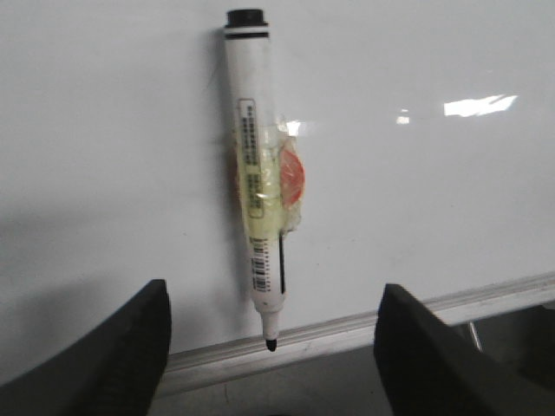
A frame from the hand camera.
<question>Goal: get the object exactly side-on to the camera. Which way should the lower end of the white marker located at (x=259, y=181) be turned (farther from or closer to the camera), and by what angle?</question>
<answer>Turn it closer to the camera by 21 degrees</answer>
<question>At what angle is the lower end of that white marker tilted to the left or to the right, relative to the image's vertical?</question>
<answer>Right by 5 degrees</answer>
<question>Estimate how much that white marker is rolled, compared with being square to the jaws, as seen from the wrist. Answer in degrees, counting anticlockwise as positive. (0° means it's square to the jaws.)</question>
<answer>6</answer>
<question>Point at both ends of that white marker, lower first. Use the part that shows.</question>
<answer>(x=273, y=350) and (x=245, y=9)</answer>
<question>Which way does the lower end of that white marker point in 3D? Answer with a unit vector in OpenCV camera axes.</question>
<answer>(0.06, 0.92, 0.38)</answer>
